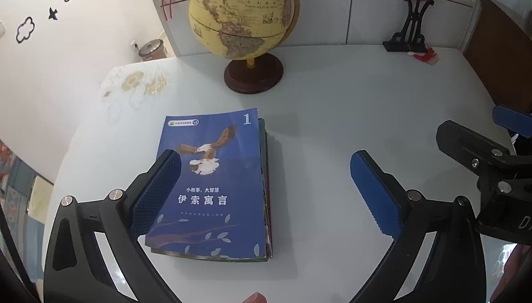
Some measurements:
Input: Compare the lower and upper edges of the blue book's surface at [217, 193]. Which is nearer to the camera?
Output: the lower edge
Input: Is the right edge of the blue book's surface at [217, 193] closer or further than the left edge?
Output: closer
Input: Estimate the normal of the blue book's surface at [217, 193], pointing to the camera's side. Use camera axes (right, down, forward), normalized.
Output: [-0.09, -0.45, -0.89]
